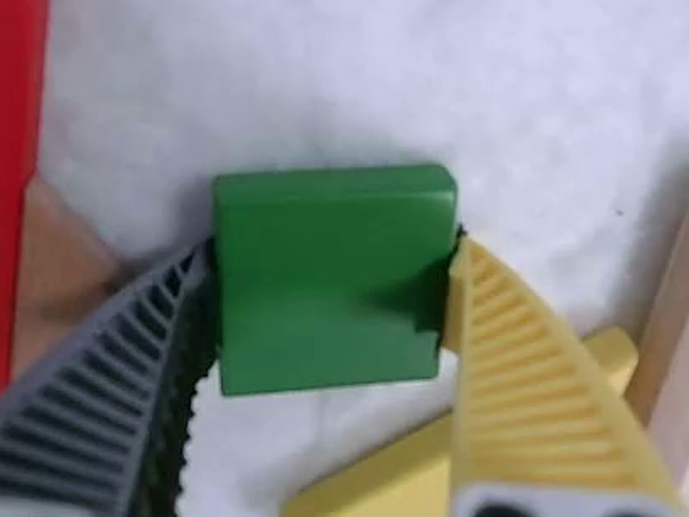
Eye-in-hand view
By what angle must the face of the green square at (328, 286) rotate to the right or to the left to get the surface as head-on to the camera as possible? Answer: Turn it left by 9°
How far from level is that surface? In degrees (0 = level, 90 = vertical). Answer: 5°
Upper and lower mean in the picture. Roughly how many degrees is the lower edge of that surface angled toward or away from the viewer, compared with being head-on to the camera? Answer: Away by 35°
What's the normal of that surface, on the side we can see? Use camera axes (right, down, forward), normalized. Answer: [0.14, 0.54, -0.83]
